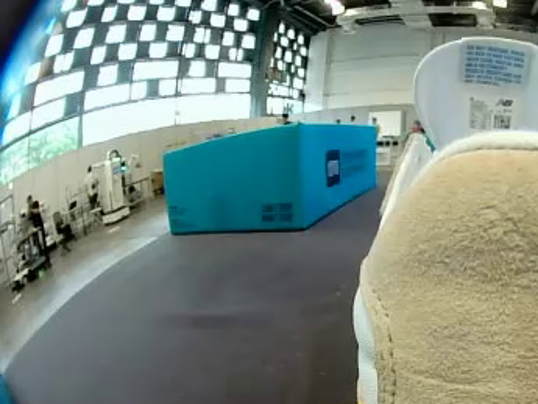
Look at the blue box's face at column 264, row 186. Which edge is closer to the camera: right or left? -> The right edge
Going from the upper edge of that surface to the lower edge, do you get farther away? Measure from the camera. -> Yes
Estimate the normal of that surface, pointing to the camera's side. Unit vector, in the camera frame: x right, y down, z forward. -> [-0.54, 0.22, -0.82]
